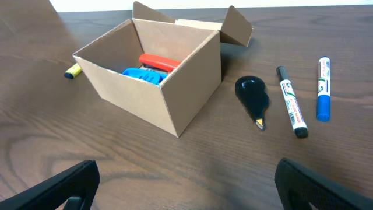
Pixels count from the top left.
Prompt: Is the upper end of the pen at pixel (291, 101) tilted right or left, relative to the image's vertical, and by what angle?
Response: 17° left

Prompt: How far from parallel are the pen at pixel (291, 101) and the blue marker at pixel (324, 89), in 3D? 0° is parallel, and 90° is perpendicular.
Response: 17°

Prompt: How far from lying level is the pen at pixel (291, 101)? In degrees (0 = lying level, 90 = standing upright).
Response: 1°

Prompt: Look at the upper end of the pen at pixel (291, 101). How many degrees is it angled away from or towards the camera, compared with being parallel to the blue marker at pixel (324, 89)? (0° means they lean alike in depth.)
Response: 1° towards the camera

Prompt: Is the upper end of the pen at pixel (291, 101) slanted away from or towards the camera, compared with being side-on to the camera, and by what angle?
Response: 44° away from the camera

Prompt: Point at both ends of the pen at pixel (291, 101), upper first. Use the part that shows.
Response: (279, 66) and (302, 138)

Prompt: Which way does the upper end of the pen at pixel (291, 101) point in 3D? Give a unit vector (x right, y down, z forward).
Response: (0.15, -0.72, 0.67)

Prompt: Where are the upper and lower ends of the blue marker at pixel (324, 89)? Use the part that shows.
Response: (324, 56) and (323, 121)

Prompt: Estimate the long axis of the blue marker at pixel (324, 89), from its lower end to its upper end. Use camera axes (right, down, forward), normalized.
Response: (0.41, -0.73, 0.55)

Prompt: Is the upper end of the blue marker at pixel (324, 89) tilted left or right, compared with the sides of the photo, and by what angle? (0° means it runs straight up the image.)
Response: 1° right

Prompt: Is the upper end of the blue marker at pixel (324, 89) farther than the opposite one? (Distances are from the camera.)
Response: yes

